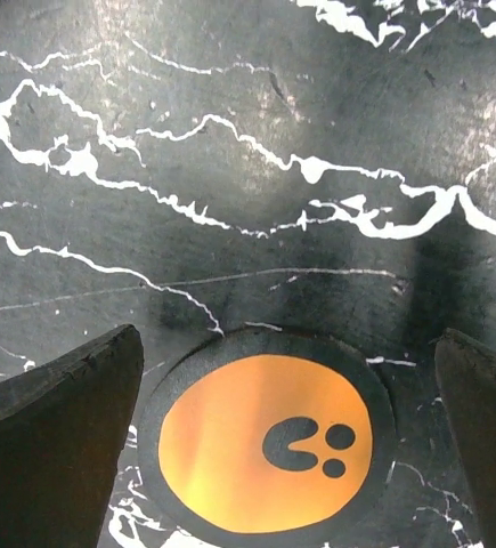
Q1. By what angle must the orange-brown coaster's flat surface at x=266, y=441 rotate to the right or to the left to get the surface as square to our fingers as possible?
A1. Turn it right by 6°

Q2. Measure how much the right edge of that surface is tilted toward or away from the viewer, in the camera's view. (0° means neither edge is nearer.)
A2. Toward by 10°

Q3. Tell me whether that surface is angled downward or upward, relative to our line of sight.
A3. Down

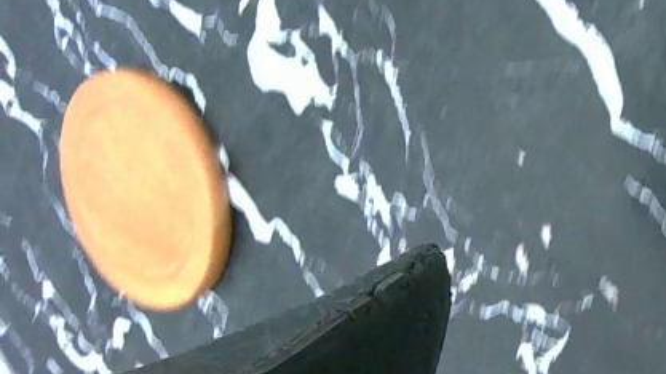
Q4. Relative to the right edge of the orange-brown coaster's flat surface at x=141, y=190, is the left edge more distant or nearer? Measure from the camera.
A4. More distant

